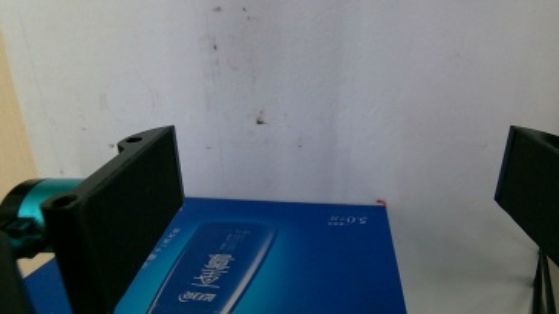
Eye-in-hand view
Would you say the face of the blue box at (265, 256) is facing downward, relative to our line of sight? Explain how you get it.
Normal (right, down, forward): x=-0.03, y=-0.94, z=-0.34
Result: no

